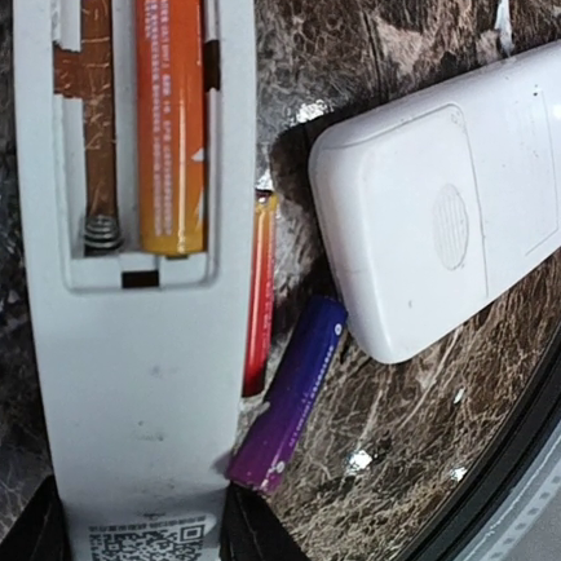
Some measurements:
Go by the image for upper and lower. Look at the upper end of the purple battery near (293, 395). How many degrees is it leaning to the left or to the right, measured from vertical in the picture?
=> right by 23 degrees
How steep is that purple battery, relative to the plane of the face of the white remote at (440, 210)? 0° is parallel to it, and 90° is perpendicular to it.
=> 32 degrees
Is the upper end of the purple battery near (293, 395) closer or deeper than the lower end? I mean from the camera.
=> deeper
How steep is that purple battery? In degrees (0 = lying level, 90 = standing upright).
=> 31 degrees
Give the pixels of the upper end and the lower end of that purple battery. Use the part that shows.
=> (330, 299) and (250, 488)
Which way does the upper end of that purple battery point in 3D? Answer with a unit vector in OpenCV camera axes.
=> [0.34, -0.81, 0.48]
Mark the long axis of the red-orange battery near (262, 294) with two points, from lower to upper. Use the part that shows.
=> (253, 397) and (266, 190)
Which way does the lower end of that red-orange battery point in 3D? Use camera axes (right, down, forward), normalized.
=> [-0.06, 0.97, 0.24]
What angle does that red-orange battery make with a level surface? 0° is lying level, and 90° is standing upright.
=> 3 degrees
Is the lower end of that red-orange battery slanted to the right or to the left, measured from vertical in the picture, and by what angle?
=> left by 4 degrees
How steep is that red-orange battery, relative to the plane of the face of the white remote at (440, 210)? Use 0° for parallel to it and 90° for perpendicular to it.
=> 3 degrees
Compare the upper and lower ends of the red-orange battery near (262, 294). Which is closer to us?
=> upper
